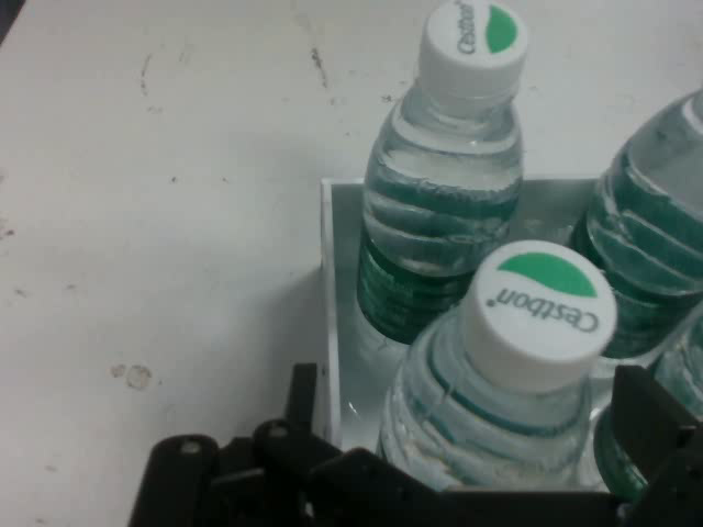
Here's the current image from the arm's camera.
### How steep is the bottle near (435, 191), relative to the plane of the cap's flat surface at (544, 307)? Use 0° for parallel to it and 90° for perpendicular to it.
76 deg.

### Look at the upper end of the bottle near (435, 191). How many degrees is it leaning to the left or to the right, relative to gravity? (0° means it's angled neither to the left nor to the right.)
To the right by 5 deg.

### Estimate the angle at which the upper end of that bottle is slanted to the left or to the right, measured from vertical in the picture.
To the right by 19 deg.

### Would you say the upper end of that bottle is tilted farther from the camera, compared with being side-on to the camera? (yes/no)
No.

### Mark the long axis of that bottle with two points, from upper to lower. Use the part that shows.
(499, 4) and (378, 362)

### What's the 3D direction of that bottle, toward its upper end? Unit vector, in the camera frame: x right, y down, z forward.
[0.16, -0.67, -0.73]

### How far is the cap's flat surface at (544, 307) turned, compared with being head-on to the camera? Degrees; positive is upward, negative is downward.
29

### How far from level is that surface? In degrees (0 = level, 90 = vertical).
3 deg.

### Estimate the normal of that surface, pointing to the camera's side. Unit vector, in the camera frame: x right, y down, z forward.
[-0.02, -0.53, -0.85]

